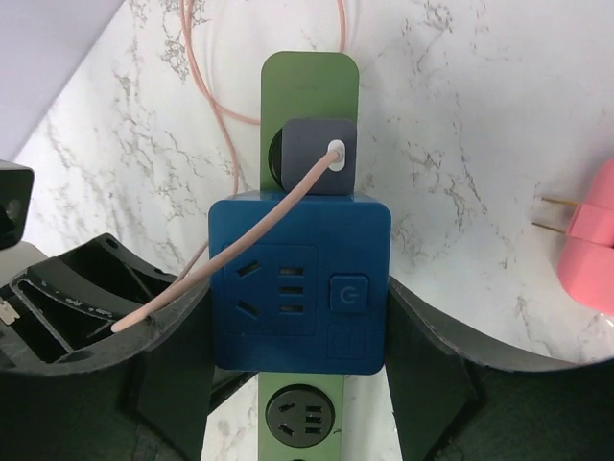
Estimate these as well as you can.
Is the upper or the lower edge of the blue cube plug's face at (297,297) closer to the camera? upper
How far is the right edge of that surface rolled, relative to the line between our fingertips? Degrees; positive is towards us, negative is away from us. 5
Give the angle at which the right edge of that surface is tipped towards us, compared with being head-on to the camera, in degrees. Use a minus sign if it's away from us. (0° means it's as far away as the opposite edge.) 6
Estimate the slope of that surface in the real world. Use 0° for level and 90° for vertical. 31 degrees
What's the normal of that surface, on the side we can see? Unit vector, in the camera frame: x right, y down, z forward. (-0.08, 0.09, -0.99)
